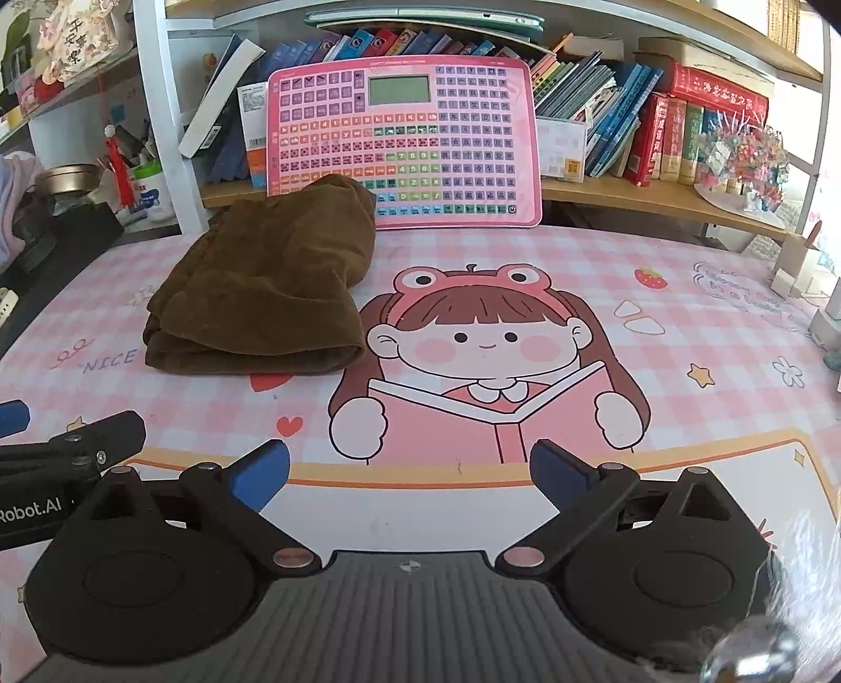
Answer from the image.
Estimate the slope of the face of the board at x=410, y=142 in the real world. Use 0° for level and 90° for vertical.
63°.
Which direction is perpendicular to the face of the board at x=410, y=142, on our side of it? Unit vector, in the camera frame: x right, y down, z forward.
[0.02, 0.24, -0.97]
